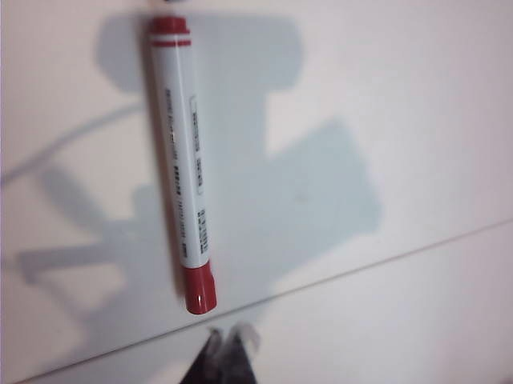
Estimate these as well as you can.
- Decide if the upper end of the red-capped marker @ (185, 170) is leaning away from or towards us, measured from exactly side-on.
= towards
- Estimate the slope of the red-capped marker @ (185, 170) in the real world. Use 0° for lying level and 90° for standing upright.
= 0 deg
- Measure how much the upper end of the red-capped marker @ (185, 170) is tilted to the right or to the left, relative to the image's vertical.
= left by 6 deg
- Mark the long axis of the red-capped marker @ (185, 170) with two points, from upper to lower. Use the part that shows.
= (168, 16) and (201, 314)
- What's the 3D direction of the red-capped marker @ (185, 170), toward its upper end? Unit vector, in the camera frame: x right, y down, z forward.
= (-0.01, -0.88, -0.47)
